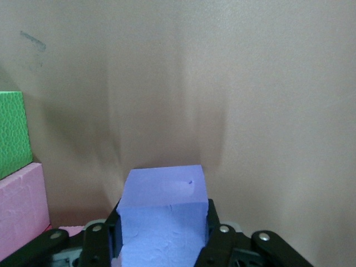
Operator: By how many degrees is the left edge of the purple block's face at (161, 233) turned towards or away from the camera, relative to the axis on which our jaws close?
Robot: towards by 3°
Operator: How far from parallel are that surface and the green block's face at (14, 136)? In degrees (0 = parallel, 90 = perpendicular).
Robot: 86°
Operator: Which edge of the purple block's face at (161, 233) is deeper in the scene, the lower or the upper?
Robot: lower
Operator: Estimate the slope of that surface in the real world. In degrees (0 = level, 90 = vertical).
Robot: 5°
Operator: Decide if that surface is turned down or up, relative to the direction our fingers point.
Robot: down
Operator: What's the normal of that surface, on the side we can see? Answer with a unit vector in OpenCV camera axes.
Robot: x=0.05, y=0.22, z=-0.97
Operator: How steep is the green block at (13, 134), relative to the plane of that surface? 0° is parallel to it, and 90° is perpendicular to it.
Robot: 8°
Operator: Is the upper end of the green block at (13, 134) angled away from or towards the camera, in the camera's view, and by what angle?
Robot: towards by 5°
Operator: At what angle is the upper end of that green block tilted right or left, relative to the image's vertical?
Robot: left by 3°
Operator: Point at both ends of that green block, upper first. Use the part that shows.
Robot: (11, 91) and (16, 177)
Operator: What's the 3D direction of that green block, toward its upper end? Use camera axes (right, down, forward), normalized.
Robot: x=0.01, y=-1.00, z=-0.08
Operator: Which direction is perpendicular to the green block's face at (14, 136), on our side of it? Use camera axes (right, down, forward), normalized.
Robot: x=1.00, y=0.01, z=-0.02
